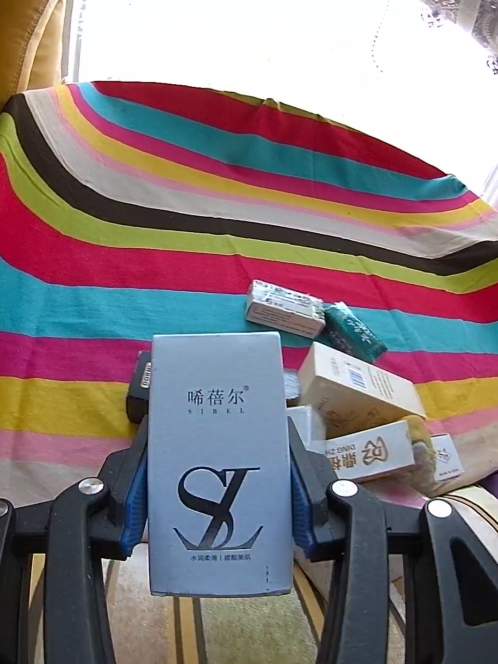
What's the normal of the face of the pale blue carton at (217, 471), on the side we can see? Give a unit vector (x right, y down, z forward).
x=0.08, y=-0.43, z=-0.90
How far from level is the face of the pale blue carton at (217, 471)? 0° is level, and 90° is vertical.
19 deg
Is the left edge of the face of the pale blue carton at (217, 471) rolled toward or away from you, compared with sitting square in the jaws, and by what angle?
2 deg away
